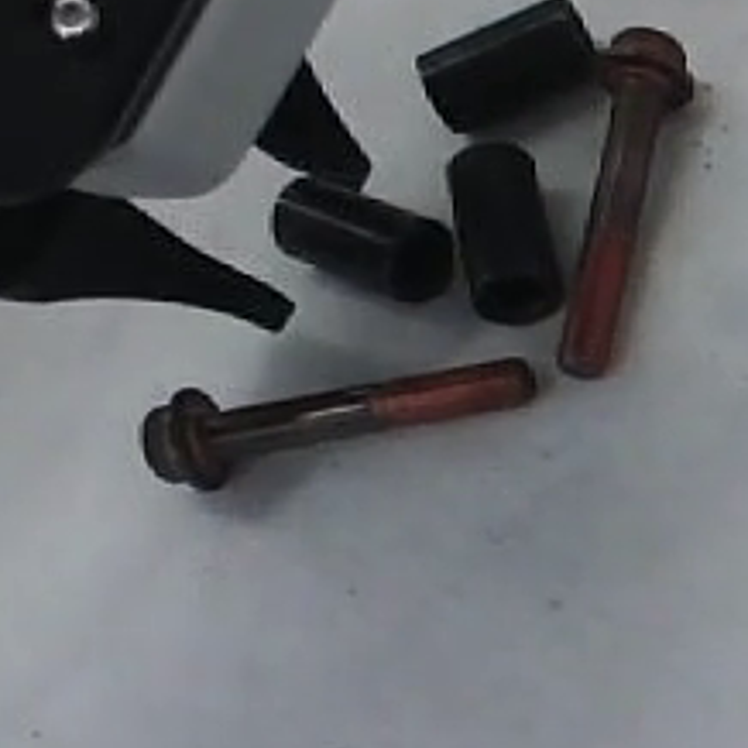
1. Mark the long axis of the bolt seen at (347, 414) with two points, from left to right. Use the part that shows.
(143, 453) and (535, 377)
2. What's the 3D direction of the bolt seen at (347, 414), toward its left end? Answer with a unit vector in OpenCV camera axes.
[-0.90, 0.20, 0.39]
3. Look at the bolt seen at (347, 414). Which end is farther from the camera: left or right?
the left end
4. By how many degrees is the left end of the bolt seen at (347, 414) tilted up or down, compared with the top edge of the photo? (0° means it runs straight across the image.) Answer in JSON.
{"direction": "down", "degrees": 11}
